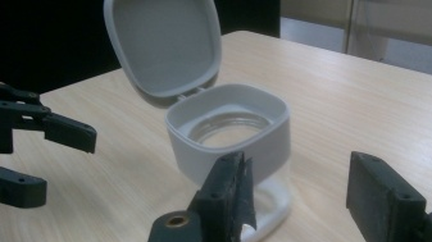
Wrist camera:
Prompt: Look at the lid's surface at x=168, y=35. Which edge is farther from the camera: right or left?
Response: the right edge

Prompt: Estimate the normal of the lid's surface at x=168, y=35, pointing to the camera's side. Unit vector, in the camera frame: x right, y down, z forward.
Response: [0.62, 0.30, -0.72]

